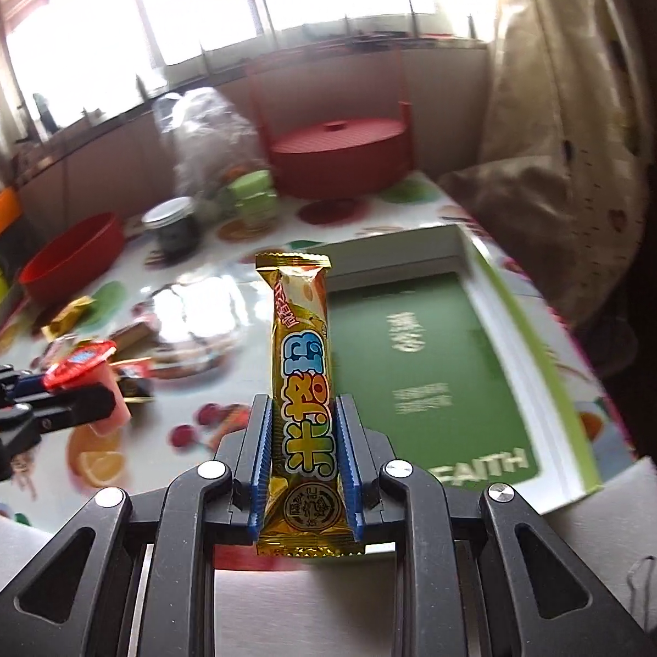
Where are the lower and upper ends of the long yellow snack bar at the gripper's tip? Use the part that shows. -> (308, 557) and (296, 250)
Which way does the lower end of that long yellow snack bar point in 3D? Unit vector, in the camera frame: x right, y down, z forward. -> [0.08, 0.84, -0.53]
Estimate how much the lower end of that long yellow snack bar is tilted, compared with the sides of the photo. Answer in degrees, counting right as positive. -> 2
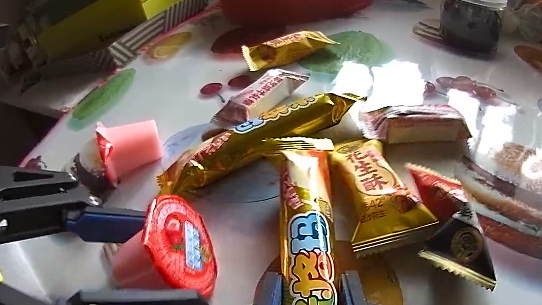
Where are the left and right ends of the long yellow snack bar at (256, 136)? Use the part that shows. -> (158, 187) and (358, 92)
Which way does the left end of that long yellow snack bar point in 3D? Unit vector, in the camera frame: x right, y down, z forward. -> [-0.88, 0.43, -0.19]
